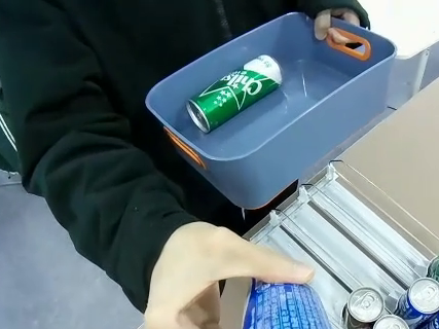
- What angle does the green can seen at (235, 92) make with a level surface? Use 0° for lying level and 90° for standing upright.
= 1 degree
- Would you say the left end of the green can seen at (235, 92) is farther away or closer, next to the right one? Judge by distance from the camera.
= closer
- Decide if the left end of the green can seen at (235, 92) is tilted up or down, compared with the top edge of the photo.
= down
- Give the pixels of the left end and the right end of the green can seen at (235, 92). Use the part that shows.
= (193, 121) and (279, 65)
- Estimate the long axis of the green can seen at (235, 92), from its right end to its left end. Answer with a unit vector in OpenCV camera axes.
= (-0.77, 0.59, -0.25)
